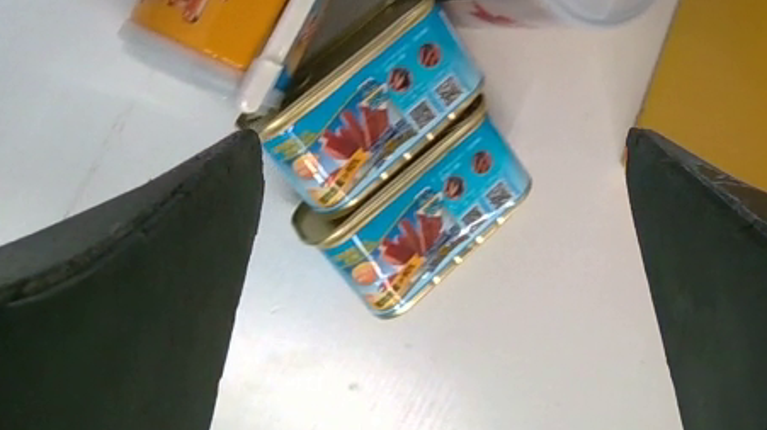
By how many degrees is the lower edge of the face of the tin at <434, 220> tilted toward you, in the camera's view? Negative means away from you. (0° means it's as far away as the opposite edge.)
-17

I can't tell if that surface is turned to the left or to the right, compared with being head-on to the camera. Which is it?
To the right

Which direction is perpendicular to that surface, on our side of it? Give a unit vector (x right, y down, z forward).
[0.33, 0.27, -0.91]

